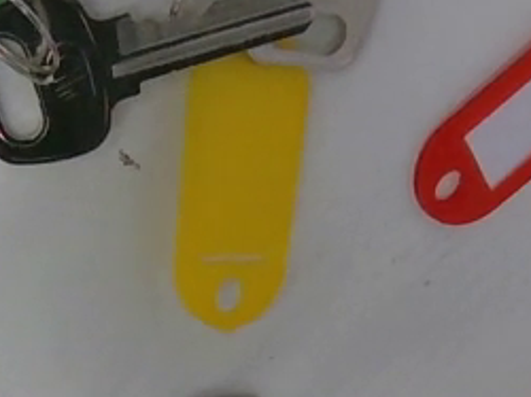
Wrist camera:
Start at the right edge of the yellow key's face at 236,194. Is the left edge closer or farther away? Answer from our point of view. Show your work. Normal (right, down, forward): (0.47, 0.14, -0.87)
Result: closer
